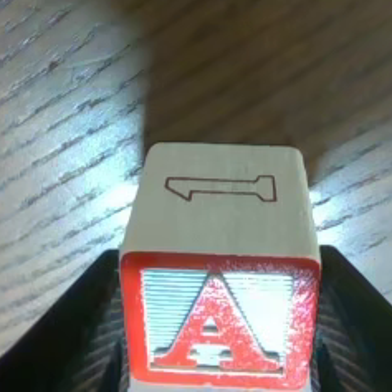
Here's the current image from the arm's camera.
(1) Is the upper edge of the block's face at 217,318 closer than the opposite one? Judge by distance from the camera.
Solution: Yes
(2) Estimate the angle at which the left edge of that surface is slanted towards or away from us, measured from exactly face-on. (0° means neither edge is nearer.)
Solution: 3° away
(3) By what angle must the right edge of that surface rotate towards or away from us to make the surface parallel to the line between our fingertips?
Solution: Turn it 2° away from us
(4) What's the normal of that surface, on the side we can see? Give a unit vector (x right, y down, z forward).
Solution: [-0.07, 0.49, -0.87]
